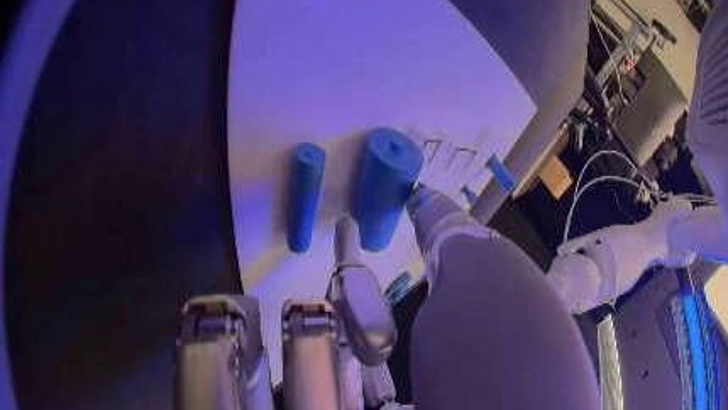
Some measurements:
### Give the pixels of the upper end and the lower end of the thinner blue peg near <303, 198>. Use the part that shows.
<313, 143> and <296, 253>

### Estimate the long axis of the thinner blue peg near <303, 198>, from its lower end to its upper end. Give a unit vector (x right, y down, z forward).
[0.32, -0.75, -0.58]

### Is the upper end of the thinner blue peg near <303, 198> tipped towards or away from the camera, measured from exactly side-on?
towards

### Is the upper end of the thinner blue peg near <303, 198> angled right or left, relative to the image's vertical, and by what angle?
9° right

